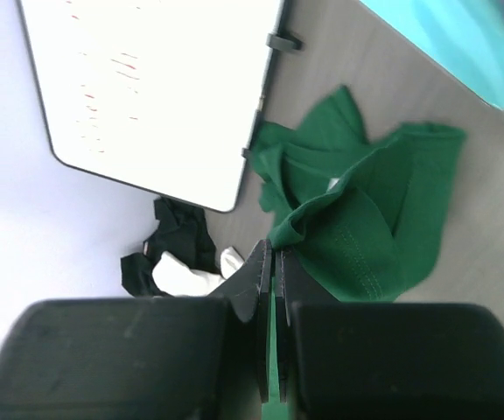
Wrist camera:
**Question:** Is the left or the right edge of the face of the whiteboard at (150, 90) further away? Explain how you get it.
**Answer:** Normal (right, down, forward): x=-0.21, y=0.63, z=-0.75
Result: Left

